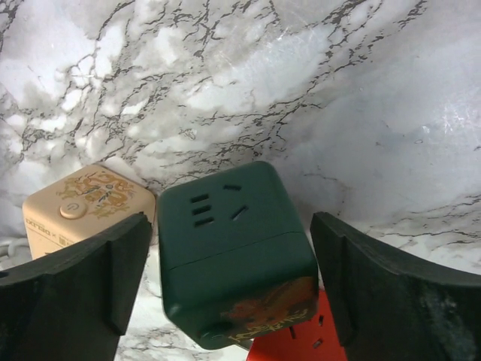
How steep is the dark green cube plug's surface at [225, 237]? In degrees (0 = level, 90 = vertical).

69°

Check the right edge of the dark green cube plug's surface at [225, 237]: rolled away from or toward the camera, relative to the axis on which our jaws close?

toward the camera

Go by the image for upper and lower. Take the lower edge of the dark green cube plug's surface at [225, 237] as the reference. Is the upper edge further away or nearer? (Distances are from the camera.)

further away

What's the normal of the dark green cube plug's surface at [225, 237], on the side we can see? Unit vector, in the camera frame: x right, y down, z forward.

x=-0.18, y=-0.67, z=-0.72

